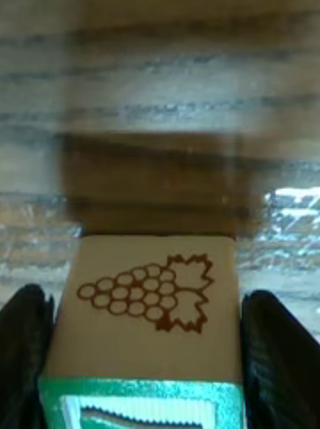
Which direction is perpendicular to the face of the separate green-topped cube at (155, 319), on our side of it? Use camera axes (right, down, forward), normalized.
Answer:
(-0.04, -0.76, -0.65)
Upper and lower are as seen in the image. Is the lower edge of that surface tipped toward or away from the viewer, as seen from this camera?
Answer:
Toward
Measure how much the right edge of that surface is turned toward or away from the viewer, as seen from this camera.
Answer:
3 degrees toward
